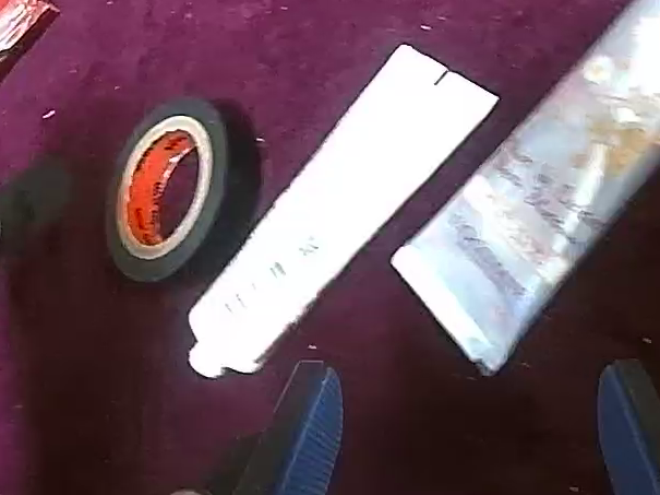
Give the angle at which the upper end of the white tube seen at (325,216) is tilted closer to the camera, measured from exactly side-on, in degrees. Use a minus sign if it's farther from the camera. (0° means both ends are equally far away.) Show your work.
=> Ends: upper (459,63); lower (197,372)
Axis, lower to upper (right, down, forward): x=0.64, y=-0.75, z=-0.14
Result: 7
